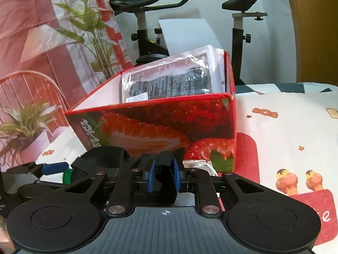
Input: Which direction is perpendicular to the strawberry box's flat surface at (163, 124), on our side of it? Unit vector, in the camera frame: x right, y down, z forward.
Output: [-0.31, 0.61, -0.73]
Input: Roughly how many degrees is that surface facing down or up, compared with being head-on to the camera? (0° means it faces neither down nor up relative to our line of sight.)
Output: down by 40 degrees
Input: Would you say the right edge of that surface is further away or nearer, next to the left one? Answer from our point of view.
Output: nearer
